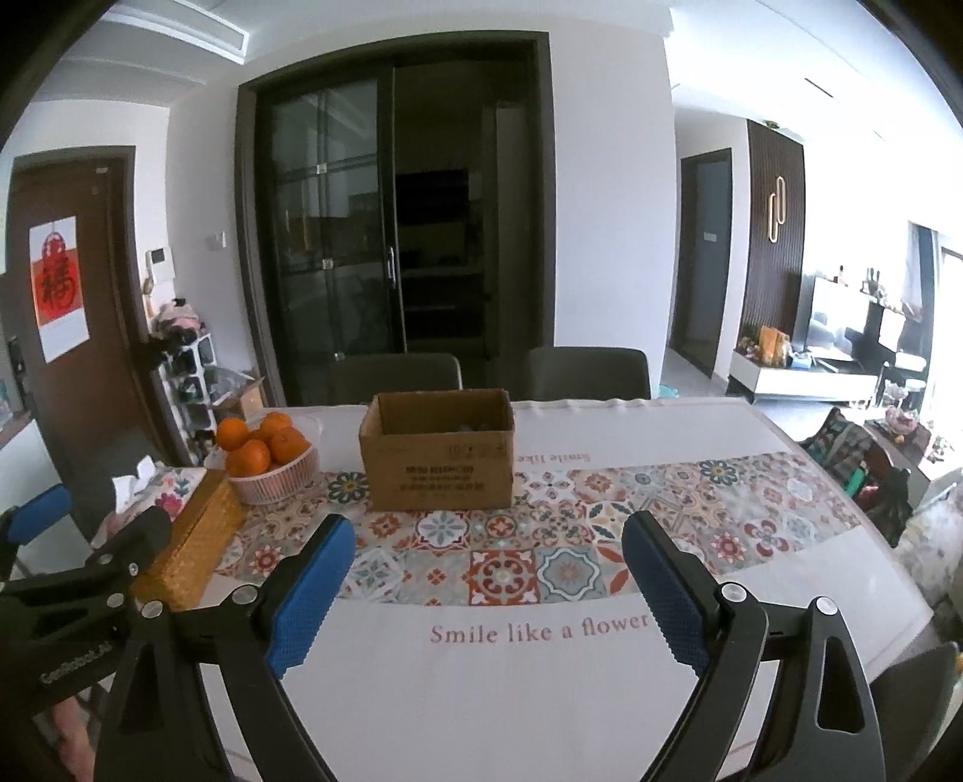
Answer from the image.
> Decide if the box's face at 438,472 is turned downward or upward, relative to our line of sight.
Downward
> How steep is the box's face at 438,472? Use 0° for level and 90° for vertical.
90°
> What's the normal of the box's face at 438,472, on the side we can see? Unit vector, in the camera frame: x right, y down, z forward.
[0.02, 0.43, -0.90]
